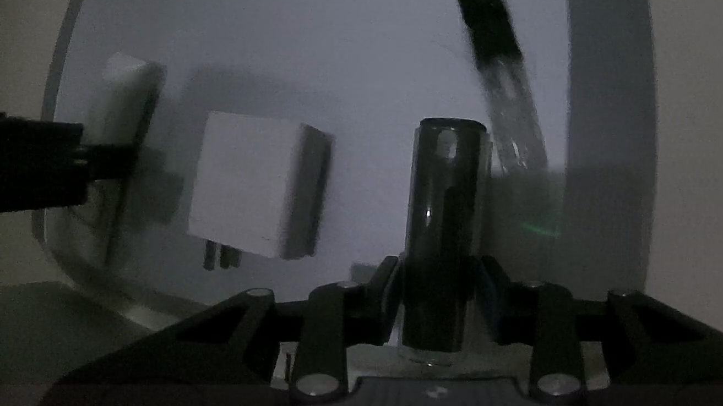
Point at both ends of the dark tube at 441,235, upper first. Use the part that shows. 455,118 and 427,351
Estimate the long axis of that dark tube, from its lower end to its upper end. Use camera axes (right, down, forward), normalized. [0.13, -0.99, -0.02]
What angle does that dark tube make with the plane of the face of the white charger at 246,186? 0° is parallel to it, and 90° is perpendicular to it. 0 degrees.
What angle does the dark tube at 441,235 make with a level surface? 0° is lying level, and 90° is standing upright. 1 degree.
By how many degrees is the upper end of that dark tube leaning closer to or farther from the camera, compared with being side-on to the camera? Closer by 5 degrees.
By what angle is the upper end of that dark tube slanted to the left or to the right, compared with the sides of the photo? Right by 7 degrees.
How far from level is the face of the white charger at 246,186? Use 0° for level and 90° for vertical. 1 degree.
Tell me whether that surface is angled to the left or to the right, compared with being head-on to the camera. Left.
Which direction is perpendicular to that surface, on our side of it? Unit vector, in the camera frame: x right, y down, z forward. [-0.27, -0.02, -0.96]
